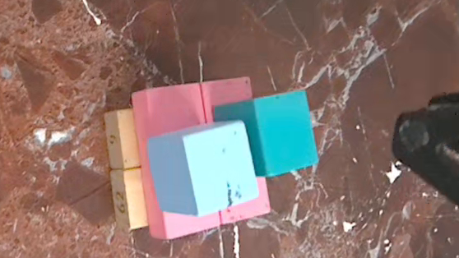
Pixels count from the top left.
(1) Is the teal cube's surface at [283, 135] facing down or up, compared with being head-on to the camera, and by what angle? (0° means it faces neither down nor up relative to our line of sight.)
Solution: Up by 3°
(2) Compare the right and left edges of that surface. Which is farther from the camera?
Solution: Right
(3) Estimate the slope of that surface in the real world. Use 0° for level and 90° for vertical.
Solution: 2°
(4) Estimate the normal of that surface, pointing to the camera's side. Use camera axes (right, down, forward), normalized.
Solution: x=0.60, y=-0.04, z=-0.80
